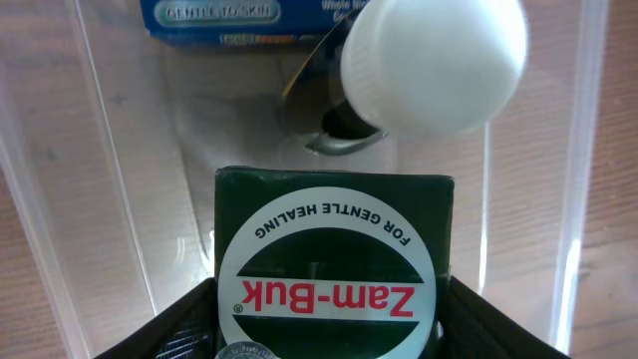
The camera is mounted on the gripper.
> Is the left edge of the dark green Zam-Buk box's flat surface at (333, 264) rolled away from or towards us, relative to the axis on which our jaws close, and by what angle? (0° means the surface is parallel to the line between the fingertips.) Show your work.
Normal (right, down, forward): x=0.00, y=-0.02, z=-1.00
Line between the fingertips: x=1.00, y=0.01, z=-0.01
Result: 0 degrees
